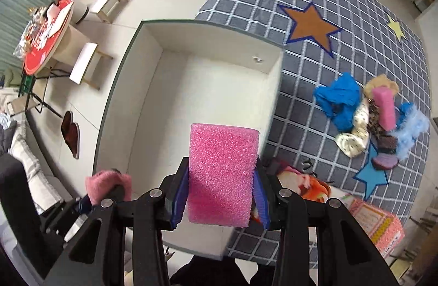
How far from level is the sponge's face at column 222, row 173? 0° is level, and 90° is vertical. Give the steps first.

Normal (right, down, forward): (-0.01, 0.10, -0.99)
Up: (-0.08, 0.04, -1.00)
Result: 5 degrees

